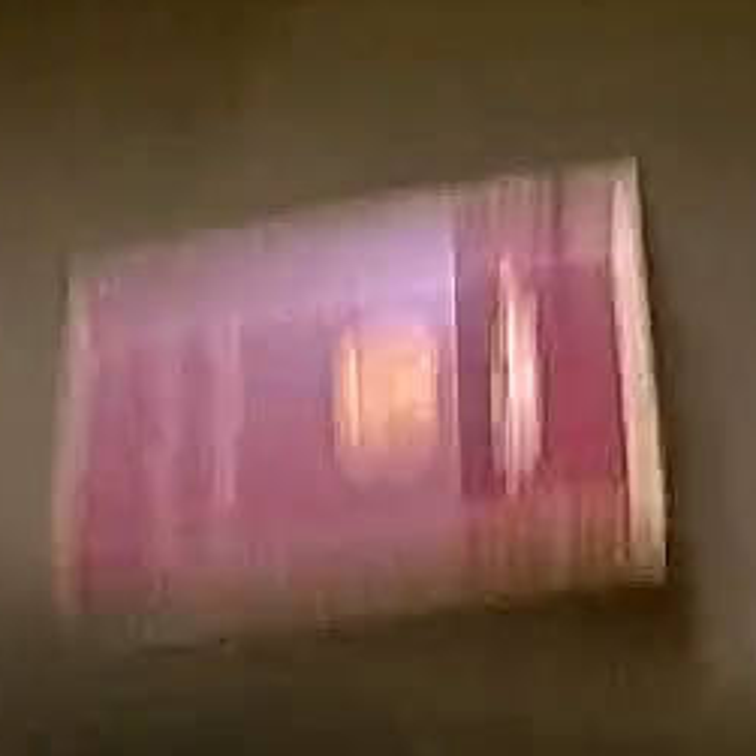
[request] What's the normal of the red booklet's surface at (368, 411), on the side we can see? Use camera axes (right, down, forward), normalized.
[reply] (-0.30, -0.51, -0.81)
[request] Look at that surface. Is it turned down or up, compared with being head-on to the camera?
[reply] up
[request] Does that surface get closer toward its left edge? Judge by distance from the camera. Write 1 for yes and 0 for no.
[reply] 0
